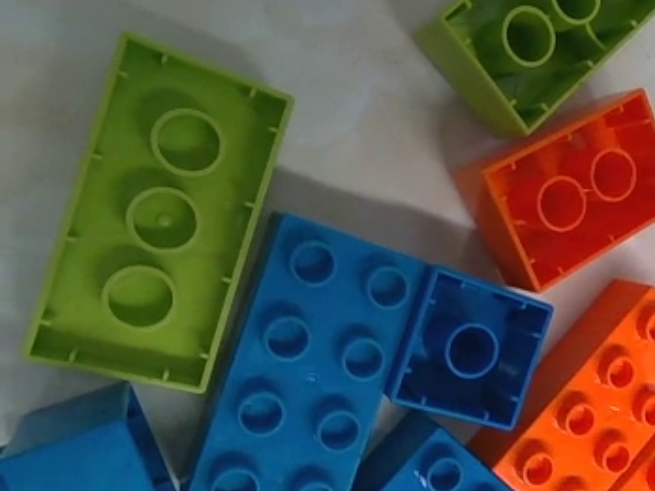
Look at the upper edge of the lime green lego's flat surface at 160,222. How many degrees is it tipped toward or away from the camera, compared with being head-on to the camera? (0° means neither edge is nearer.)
toward by 2 deg
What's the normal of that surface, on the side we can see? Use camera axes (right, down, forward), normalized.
(0.18, 0.06, -0.98)
